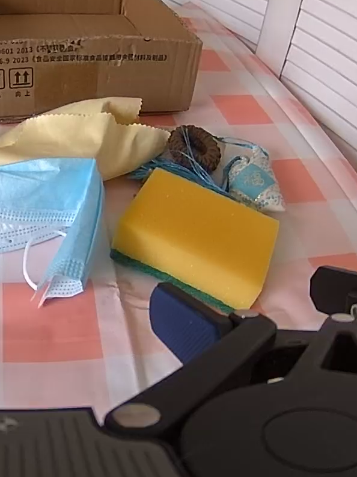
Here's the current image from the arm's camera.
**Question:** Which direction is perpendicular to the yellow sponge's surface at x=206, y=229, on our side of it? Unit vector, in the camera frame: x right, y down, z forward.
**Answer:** (0.27, -0.66, -0.70)

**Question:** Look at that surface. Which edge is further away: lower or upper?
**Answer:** the upper edge

